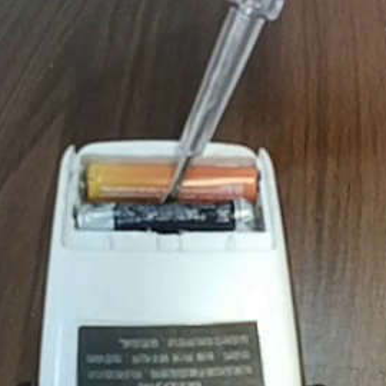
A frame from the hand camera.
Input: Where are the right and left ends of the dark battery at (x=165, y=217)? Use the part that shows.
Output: (x=255, y=217) and (x=76, y=217)
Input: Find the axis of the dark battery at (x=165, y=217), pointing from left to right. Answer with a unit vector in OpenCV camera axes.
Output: (1.00, 0.00, 0.08)
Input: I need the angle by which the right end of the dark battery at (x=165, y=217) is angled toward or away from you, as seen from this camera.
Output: Away from me by 1°.
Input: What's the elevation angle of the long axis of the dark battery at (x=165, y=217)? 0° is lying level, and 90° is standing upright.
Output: 17°.
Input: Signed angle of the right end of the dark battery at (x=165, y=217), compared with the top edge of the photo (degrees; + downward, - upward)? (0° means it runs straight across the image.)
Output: 0
